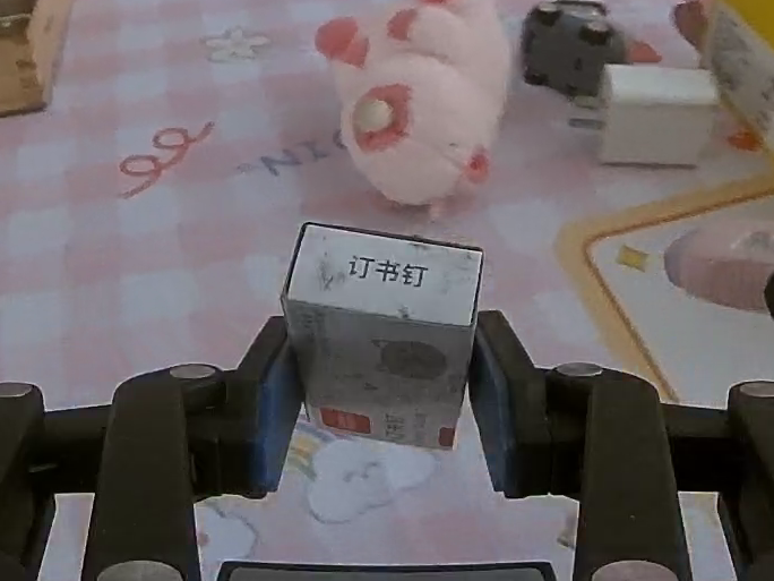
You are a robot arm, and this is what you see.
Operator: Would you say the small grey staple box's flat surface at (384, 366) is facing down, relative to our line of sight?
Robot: yes
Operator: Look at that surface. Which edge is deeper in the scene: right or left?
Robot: left
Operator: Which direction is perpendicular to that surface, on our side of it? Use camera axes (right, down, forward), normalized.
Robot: [-0.18, 0.72, -0.67]
